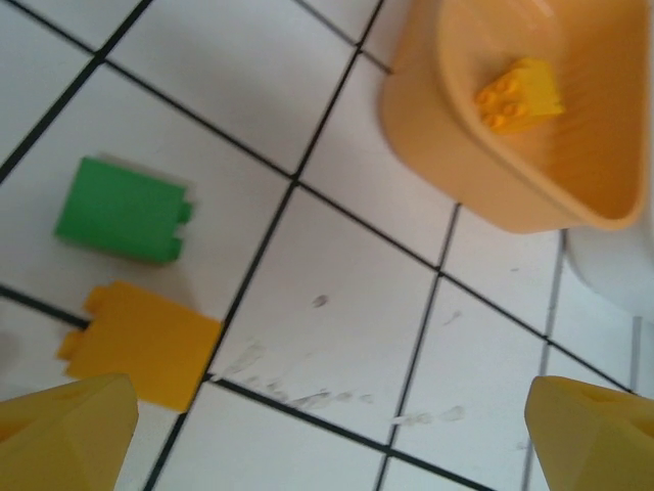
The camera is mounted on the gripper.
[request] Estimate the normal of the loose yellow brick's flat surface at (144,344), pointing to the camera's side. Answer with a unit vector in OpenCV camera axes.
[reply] x=0.36, y=-0.10, z=-0.93
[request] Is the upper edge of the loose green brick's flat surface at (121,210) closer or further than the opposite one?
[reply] further
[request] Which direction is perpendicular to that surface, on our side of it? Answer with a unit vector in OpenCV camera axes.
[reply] x=0.46, y=-0.18, z=-0.87
